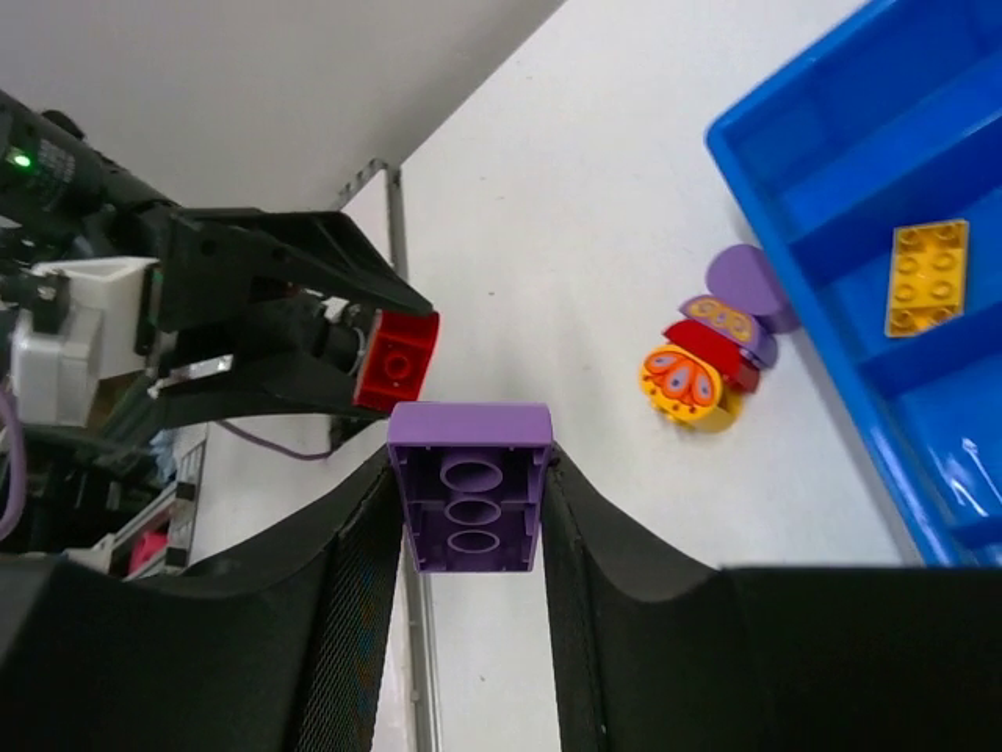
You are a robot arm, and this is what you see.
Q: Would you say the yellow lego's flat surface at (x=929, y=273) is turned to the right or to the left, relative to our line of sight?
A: to the left
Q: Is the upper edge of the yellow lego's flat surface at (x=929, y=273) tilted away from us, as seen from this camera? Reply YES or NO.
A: YES
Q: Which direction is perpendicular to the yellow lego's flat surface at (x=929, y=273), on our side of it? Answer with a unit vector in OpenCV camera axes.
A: [-0.64, -0.36, -0.67]
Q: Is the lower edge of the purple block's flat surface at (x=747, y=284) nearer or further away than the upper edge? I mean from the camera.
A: nearer
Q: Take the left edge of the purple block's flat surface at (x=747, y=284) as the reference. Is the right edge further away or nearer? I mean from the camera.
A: nearer
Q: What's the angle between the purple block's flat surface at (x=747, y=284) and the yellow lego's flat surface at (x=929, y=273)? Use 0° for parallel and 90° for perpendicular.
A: 3 deg
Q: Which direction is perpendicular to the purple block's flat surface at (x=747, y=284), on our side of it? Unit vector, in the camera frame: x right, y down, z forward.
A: [-0.67, -0.32, -0.67]
